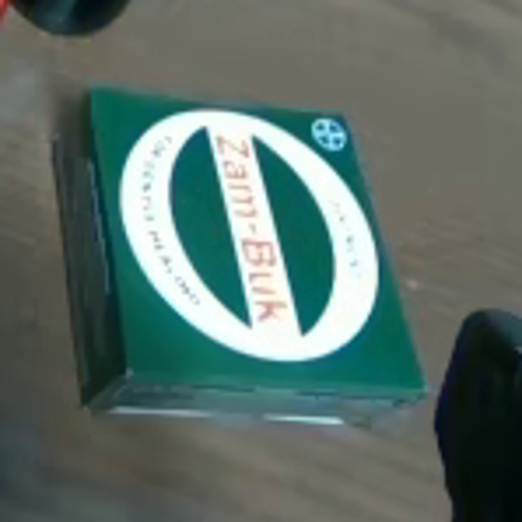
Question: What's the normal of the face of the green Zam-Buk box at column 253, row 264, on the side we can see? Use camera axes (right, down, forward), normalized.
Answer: x=0.45, y=-0.43, z=-0.79

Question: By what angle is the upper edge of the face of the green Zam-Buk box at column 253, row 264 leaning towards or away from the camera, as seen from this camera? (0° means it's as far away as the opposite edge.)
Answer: 28 degrees away.

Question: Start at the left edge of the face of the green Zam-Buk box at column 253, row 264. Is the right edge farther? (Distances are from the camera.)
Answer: Yes.

